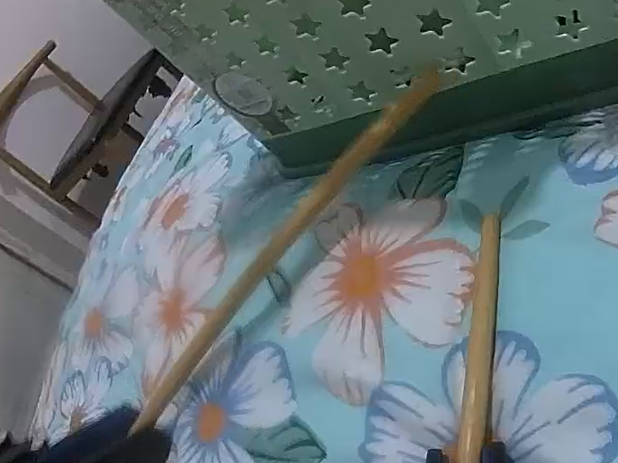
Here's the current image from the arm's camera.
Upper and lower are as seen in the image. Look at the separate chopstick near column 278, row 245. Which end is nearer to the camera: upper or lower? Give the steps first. Ends: upper column 439, row 73; lower column 137, row 433
Axis, lower to upper (right, down, forward): x=0.65, y=-0.74, z=-0.18
Result: upper
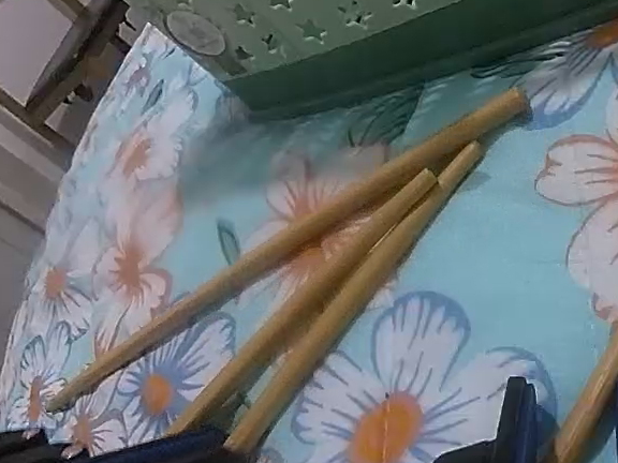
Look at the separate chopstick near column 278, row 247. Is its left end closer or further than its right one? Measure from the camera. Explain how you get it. Ends: left column 47, row 411; right column 525, row 98
Axis, right to left (right, down, forward): x=-0.74, y=0.46, z=0.49
Result: further
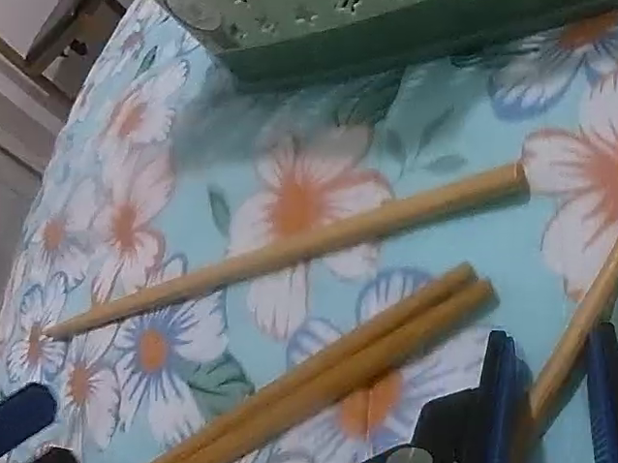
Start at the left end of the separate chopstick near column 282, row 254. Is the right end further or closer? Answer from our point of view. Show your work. Ends: right column 525, row 176; left column 46, row 335
Axis, left to right (right, down, forward): x=0.78, y=-0.26, z=-0.57
Result: closer
